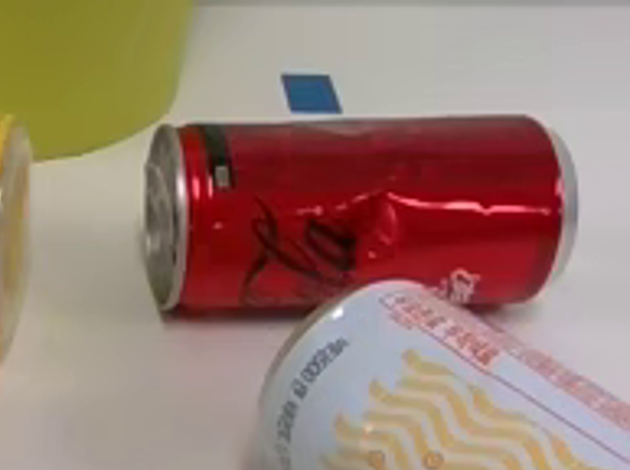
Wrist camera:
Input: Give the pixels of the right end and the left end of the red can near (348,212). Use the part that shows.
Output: (576,201) and (143,222)
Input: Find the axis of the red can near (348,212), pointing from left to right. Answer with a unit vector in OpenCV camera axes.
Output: (0.95, -0.04, 0.30)
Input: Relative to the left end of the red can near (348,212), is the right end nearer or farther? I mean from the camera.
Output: Farther.
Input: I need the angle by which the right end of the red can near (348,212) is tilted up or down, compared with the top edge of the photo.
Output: Up by 3 degrees.
